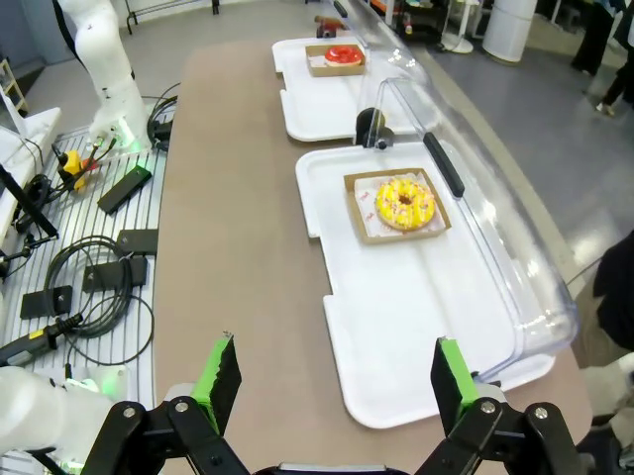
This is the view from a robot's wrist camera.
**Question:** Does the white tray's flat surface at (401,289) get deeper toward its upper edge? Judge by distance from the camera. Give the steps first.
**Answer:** Normal (right, down, forward): [0.00, -0.56, -0.83]
Result: Yes.

